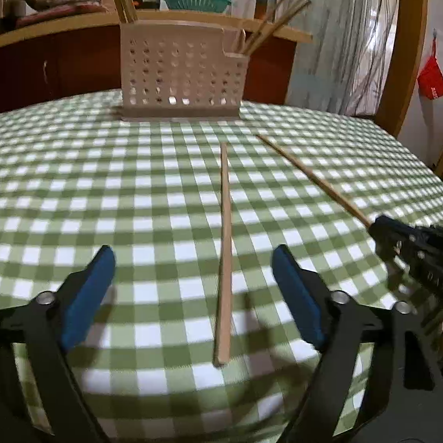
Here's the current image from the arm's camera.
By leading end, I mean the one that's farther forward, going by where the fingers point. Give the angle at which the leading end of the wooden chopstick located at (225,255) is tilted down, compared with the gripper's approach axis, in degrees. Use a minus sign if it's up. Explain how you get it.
Ends: upper (224,142); lower (221,366)
Axis, lower to upper (right, down, forward): x=0.01, y=-0.68, z=0.73
Fingers: x=-0.12, y=-0.40, z=0.91
Result: -20
